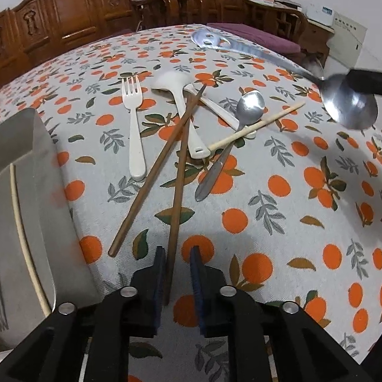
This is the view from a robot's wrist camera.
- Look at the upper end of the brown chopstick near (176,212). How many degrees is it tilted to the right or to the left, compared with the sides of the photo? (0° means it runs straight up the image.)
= To the right by 7°
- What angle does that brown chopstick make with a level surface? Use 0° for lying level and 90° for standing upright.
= 2°
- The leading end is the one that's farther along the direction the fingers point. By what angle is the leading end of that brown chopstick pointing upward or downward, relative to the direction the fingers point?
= Upward by 47°
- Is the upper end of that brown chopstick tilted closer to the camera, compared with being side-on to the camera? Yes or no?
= No
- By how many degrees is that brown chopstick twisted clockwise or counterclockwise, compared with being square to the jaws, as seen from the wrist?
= Clockwise by 8°
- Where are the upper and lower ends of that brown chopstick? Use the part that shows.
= (187,119) and (165,305)
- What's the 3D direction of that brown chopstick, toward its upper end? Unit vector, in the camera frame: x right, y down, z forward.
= x=0.07, y=-0.85, z=0.52
